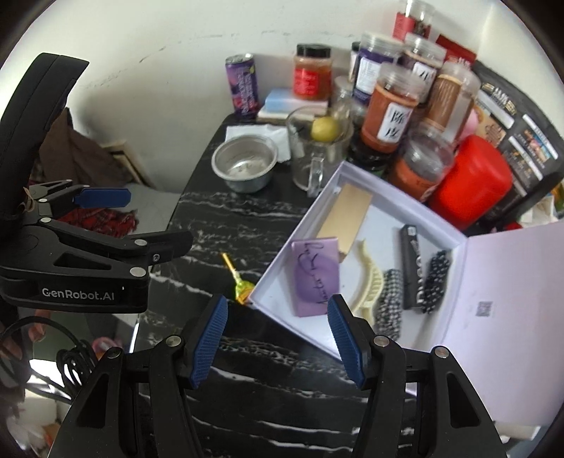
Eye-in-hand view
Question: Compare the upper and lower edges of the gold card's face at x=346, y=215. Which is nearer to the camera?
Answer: The lower edge

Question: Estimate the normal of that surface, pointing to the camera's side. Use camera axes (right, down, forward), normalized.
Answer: x=-0.05, y=-0.45, z=-0.89

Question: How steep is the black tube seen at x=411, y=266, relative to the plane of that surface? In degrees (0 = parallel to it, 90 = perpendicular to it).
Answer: 1 deg

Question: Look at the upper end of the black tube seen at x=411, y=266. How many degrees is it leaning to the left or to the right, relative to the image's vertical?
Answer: 5 deg to the left

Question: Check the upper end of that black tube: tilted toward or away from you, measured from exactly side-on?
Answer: Away from me

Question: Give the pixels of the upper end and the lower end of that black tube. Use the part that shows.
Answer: x=406, y=224 and x=413, y=309

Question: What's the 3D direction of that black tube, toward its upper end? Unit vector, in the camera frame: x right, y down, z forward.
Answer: x=0.12, y=-0.88, z=0.46

